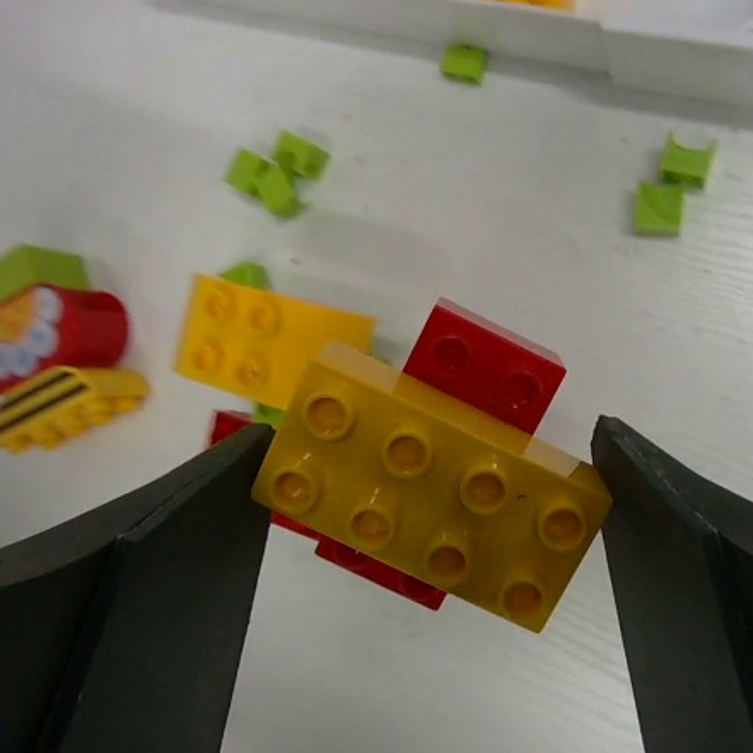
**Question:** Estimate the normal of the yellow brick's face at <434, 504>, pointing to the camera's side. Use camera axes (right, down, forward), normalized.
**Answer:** x=-0.17, y=0.21, z=-0.96

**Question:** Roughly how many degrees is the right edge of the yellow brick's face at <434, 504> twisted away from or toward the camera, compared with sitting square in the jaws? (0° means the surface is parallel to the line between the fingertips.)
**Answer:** 3° toward the camera

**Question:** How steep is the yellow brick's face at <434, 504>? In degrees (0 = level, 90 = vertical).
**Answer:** 19°

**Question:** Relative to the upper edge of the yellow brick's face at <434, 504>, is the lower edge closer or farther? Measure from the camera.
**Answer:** farther

